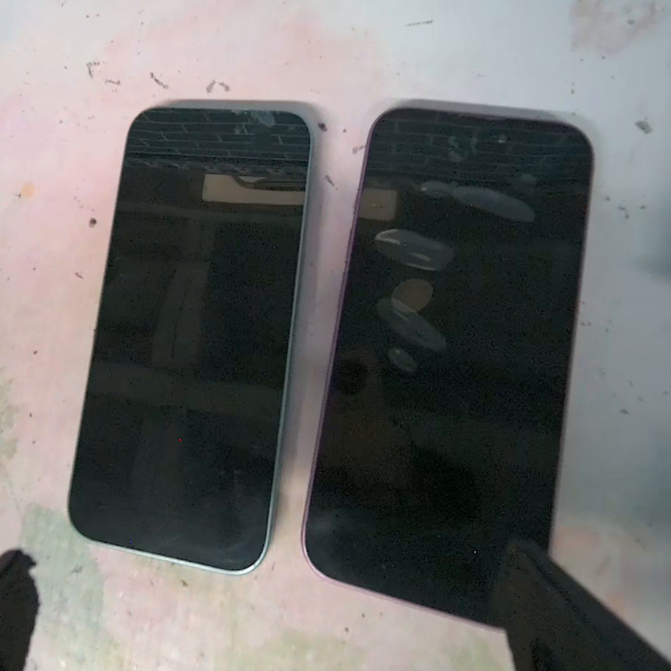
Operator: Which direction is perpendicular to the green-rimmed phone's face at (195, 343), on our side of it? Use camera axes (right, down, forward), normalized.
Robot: (-0.02, -0.08, -1.00)
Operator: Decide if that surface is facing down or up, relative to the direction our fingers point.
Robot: Up.
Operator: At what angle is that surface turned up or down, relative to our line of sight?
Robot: 4° up.
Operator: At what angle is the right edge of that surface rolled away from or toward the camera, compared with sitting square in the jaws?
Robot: 11° toward.
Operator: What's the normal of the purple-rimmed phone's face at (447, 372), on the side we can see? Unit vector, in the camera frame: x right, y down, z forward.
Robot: (-0.03, -0.07, -1.00)
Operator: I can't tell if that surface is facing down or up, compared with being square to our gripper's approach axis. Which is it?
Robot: Up.
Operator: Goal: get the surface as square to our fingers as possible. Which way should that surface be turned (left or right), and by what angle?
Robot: Turn it 14° right.
